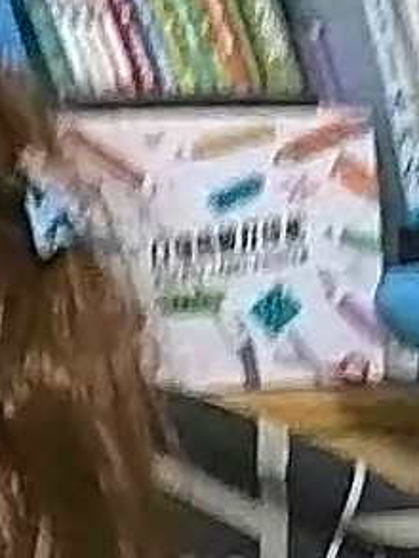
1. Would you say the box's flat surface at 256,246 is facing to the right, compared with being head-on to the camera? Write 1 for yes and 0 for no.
1
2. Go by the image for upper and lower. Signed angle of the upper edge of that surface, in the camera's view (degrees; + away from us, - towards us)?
-5
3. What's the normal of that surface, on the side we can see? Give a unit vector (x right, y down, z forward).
(0.28, 0.10, -0.95)
